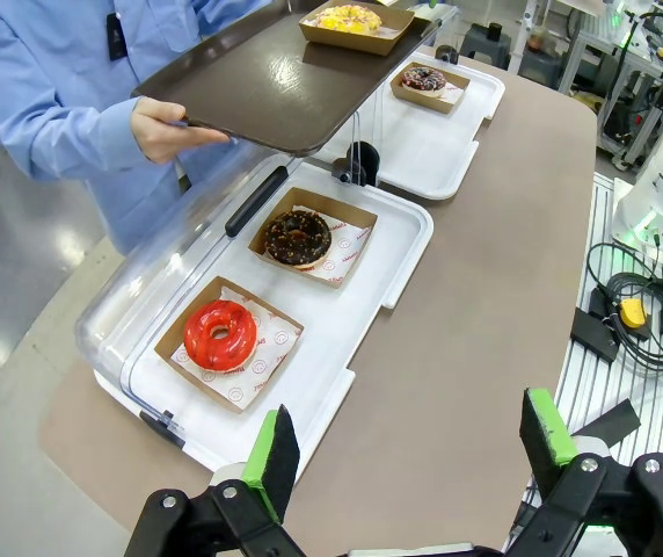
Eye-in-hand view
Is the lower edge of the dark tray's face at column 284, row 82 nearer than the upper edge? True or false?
true

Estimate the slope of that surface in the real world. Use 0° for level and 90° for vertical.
3°

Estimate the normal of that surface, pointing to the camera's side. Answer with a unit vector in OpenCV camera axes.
x=-0.05, y=-0.54, z=-0.84

